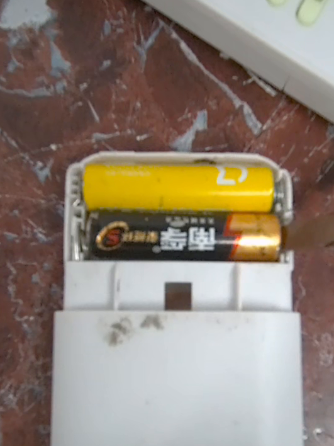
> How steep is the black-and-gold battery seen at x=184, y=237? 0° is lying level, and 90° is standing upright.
2 degrees
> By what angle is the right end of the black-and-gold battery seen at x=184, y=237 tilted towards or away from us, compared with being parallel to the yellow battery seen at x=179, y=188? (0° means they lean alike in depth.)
away by 1 degree
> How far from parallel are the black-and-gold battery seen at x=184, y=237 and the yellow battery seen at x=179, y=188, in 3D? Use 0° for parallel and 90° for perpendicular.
1 degree
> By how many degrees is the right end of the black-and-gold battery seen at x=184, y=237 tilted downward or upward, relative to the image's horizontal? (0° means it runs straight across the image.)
down by 1 degree
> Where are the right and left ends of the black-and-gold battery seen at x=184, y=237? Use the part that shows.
x=282, y=238 and x=87, y=235
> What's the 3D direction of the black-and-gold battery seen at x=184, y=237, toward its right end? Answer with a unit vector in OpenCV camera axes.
[1.00, 0.01, -0.02]
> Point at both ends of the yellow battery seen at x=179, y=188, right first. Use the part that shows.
x=275, y=188 and x=83, y=189
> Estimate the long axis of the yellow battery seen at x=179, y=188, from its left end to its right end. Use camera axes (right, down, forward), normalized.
[1.00, 0.00, -0.04]
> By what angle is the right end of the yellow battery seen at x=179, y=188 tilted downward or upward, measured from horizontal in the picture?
0 degrees
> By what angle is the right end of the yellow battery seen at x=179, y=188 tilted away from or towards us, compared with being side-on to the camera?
0 degrees
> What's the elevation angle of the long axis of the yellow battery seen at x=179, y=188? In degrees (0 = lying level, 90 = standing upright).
3 degrees
